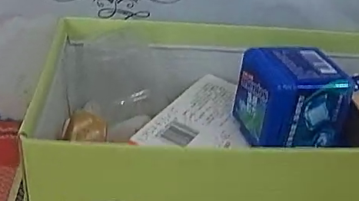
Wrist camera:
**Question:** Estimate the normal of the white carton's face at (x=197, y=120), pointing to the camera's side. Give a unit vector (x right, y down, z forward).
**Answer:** (0.00, -0.86, -0.51)

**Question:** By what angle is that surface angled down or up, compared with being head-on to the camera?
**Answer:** Up by 58 deg.

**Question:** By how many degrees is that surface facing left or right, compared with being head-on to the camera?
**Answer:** Right by 2 deg.

